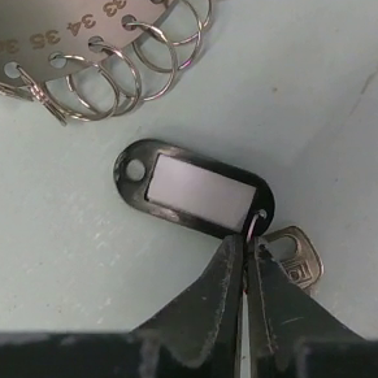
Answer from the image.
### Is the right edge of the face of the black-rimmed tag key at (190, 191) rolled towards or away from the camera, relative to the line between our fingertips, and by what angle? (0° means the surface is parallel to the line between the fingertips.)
Away from the camera by 2°.

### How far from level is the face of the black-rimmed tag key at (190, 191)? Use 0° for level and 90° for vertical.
2°.

